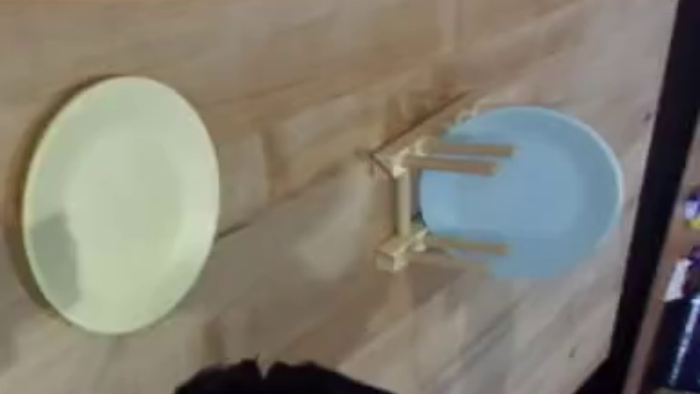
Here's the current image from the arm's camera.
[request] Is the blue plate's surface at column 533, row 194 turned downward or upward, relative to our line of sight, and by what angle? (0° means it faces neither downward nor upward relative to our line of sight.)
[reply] 22 degrees down
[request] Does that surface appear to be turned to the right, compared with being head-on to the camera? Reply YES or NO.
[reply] NO
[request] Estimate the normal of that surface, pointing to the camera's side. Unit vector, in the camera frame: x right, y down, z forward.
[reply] x=-0.40, y=0.36, z=-0.84
